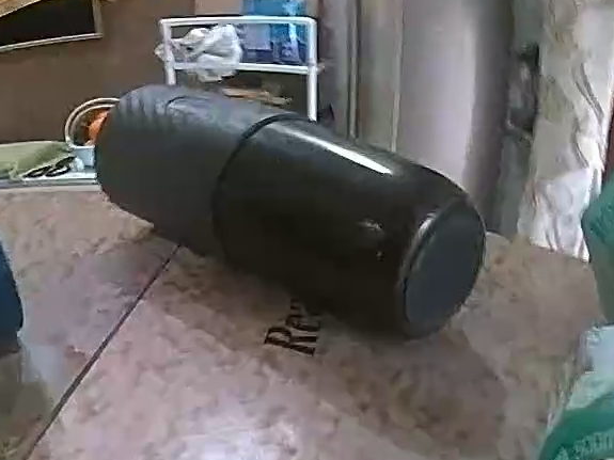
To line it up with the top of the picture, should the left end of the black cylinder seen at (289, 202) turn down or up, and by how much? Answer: turn it 24 deg down
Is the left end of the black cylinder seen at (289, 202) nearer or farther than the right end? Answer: farther
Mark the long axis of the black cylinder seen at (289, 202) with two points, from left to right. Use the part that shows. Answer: (99, 132) and (468, 297)
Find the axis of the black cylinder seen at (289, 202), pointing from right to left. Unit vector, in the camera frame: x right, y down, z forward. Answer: [-0.75, -0.37, 0.54]
